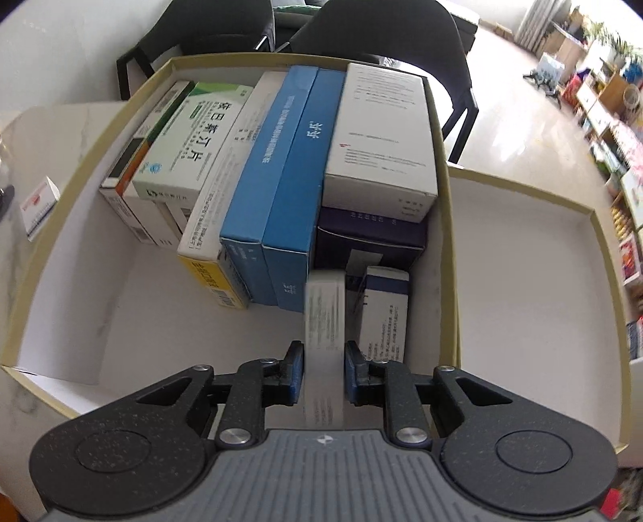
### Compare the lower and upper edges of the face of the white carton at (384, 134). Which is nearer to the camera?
Lower

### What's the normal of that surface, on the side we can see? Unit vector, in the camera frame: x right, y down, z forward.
x=0.05, y=-0.42, z=-0.91

